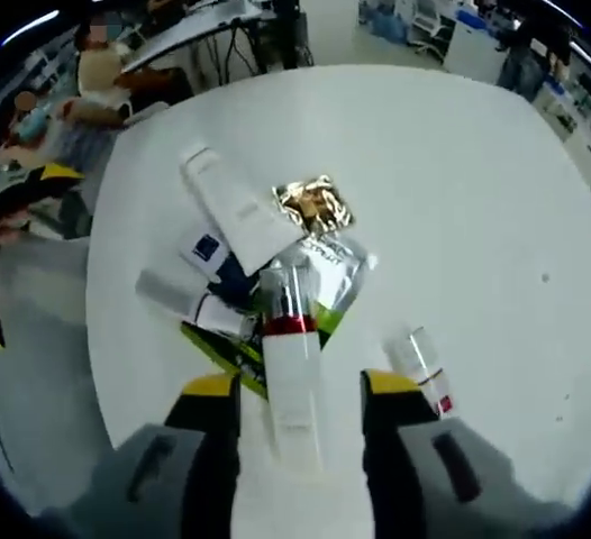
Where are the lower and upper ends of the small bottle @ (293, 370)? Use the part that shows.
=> (302, 476) and (287, 262)
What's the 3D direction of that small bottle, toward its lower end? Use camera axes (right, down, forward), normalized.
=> x=0.06, y=0.95, z=-0.31
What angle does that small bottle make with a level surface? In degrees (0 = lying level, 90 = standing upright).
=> 1°.
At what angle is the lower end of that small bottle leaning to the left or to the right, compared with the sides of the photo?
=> Right by 4°.
